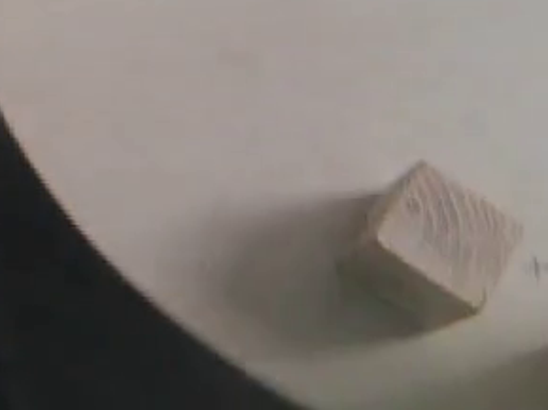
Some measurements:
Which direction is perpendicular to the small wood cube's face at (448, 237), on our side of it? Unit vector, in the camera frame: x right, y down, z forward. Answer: [0.25, -0.34, -0.91]
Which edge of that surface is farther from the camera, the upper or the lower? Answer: upper
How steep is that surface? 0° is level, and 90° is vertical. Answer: 3 deg
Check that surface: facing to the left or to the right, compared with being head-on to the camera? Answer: right
